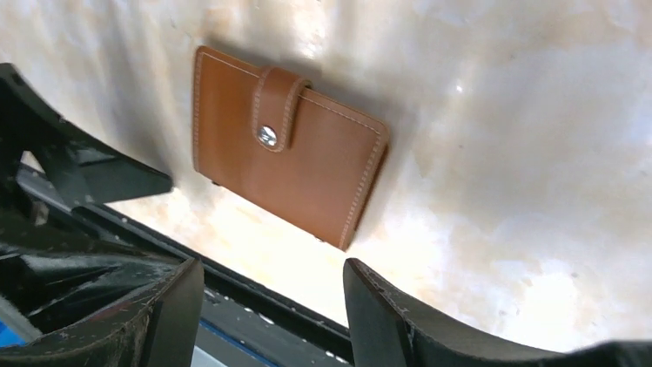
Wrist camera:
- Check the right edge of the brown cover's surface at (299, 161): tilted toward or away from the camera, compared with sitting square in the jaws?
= toward
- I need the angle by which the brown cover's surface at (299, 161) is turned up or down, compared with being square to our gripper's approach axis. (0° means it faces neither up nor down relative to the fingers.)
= up by 11°
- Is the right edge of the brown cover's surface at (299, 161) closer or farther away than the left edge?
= closer
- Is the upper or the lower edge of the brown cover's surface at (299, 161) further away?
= lower
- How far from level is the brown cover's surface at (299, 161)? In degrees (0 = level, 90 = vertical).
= 1°
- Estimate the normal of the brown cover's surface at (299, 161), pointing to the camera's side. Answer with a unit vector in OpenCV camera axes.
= [-0.48, 0.46, -0.75]
